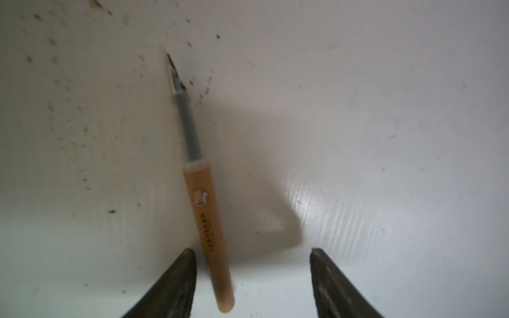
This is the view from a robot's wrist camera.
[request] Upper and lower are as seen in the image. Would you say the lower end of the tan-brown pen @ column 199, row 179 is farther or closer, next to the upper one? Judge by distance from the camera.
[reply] Farther
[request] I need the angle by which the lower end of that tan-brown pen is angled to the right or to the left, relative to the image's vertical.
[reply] 12 degrees to the right
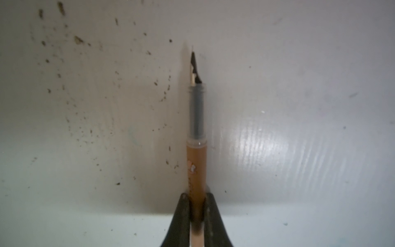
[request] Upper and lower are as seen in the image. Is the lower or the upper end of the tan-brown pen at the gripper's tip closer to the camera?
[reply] The upper end
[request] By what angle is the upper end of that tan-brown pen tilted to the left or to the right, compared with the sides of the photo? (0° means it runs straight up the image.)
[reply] 1 degree to the left
